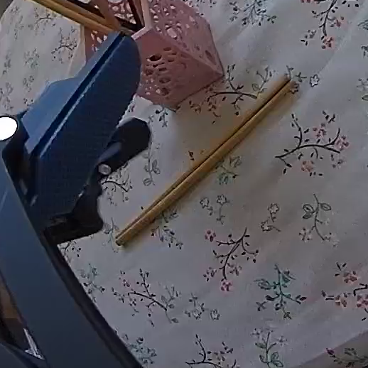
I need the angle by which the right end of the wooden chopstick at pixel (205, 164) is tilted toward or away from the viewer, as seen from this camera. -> toward by 28 deg
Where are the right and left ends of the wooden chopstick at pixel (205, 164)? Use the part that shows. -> (291, 79) and (117, 242)
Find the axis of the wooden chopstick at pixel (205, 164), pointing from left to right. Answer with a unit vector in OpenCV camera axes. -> x=0.62, y=-0.61, z=-0.49
